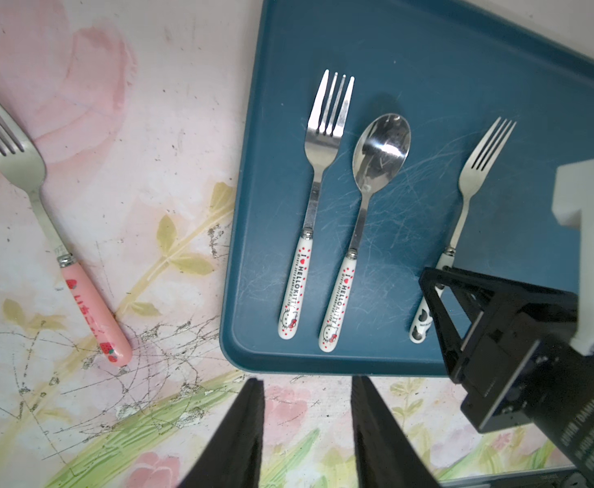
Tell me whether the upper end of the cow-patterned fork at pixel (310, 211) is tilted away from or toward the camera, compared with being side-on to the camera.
toward the camera
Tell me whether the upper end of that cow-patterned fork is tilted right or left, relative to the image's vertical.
right
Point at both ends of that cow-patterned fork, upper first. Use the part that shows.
(338, 72) and (285, 339)
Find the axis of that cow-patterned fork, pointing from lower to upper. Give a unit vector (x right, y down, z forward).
(0.19, -0.94, -0.28)
